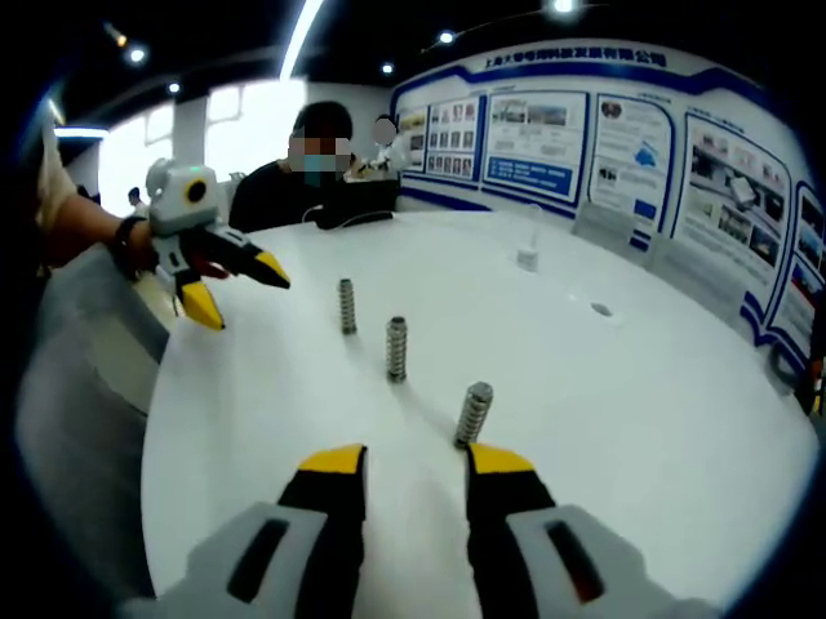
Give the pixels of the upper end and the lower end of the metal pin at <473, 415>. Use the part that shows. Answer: <484, 382> and <461, 448>
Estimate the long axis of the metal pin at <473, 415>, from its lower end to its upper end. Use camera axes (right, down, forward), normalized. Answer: [0.06, -0.86, -0.51]
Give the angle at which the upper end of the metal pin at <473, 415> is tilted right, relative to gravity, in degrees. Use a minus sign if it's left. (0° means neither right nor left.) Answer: 0
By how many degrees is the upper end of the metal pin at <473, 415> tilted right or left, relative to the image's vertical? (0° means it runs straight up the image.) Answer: right by 19°
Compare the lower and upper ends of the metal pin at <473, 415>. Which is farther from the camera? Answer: lower
